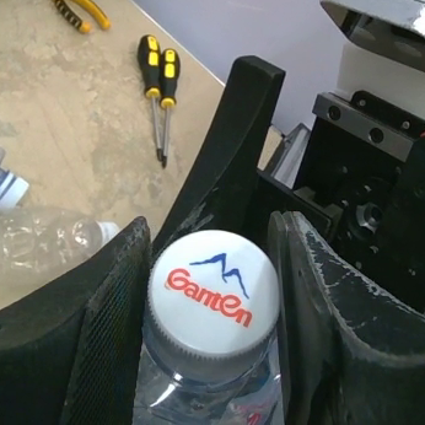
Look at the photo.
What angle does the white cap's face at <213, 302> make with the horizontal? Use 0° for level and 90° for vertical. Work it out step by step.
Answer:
Normal (right, down, forward): (0.17, -0.50, -0.85)
Up: (0.54, -0.52, -0.66)
Result: 24°
